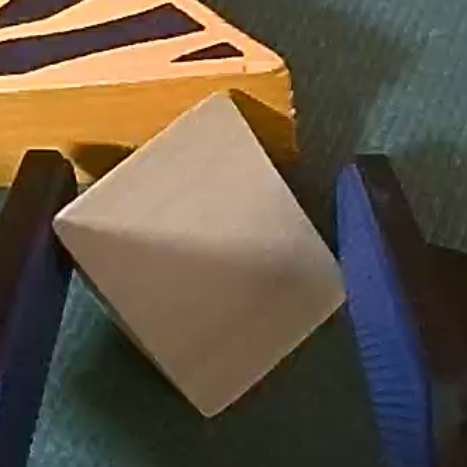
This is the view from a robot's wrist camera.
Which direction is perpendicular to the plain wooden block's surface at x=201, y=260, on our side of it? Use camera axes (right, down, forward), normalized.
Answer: (0.35, 0.23, -0.91)
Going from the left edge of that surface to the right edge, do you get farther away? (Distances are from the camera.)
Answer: yep
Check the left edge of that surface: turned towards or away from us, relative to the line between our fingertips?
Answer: towards
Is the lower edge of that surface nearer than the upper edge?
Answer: nope
